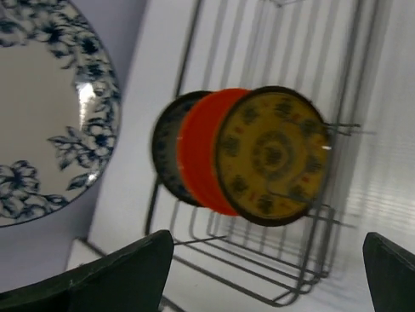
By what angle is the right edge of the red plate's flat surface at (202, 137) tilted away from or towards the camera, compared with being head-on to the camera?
6 degrees away from the camera
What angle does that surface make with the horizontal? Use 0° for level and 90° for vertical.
56 degrees
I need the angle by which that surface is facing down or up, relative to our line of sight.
14 degrees up
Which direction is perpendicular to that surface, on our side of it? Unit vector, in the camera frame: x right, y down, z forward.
x=0.11, y=-0.19, z=-0.97
